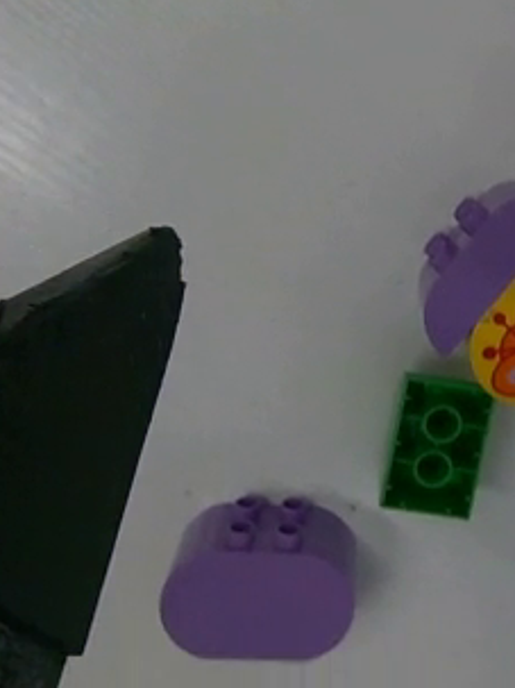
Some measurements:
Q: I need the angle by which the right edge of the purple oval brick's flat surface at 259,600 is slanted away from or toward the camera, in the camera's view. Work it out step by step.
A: Normal (right, down, forward): [-0.12, 0.30, -0.95]
Result: 7 deg toward.
